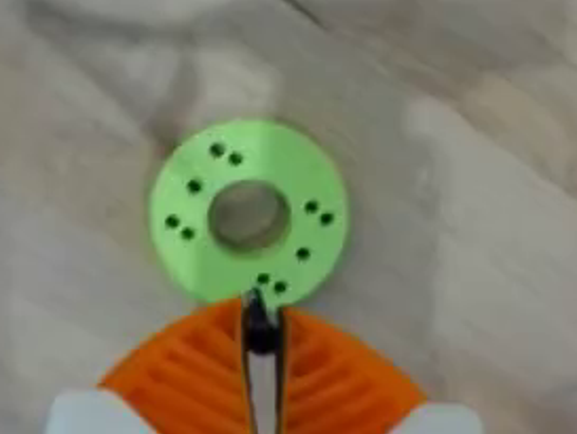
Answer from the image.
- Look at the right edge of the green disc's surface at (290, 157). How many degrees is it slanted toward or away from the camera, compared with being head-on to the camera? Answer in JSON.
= {"direction": "away", "degrees": 5}
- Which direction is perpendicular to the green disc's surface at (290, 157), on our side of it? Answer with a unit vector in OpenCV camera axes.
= (0.08, 0.20, -0.98)
